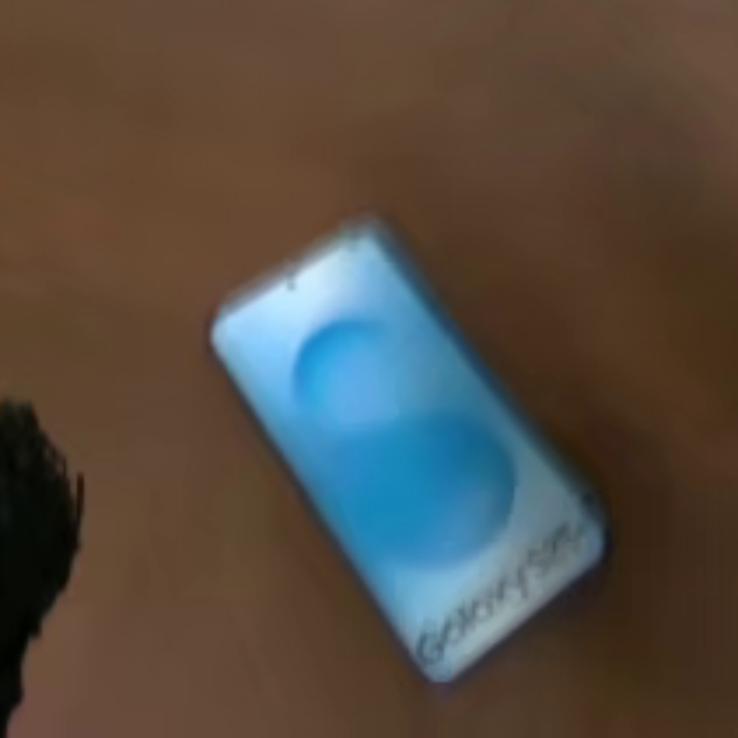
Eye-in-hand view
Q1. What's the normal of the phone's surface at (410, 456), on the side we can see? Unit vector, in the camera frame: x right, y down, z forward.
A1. (-0.11, -0.42, -0.90)

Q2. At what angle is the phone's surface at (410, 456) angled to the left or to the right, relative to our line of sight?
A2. 5 degrees left.

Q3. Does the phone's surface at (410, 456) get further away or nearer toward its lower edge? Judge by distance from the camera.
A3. Nearer.

